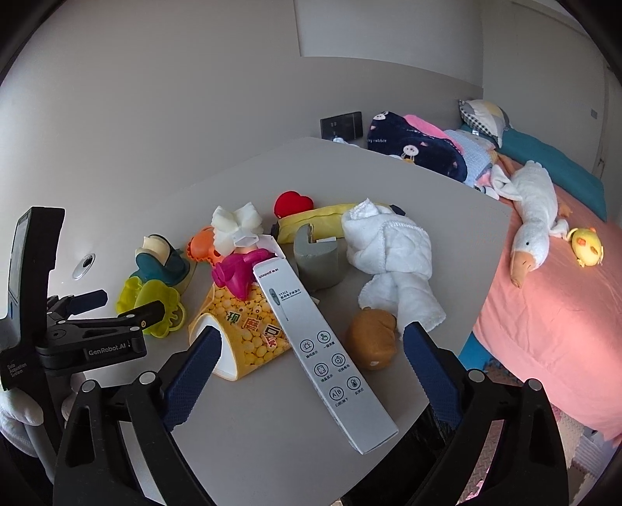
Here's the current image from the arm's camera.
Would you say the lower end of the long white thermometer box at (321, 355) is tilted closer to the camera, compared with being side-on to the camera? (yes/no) yes
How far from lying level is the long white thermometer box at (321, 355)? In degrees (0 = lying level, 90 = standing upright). 11°
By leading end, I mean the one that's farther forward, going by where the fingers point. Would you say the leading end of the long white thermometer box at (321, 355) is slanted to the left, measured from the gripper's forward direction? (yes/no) yes
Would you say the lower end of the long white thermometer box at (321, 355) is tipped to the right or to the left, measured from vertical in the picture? right
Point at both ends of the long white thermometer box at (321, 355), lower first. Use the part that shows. (378, 447) and (267, 259)
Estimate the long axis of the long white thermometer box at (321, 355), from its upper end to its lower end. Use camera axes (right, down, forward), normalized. x=0.48, y=0.71, z=-0.52
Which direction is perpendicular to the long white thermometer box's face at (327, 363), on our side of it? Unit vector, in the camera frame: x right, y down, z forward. x=0.03, y=-0.61, z=-0.79
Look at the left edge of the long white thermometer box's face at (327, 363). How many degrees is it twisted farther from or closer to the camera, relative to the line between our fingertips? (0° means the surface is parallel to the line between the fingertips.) closer by 2°
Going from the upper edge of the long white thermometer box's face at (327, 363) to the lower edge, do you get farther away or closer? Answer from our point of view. closer
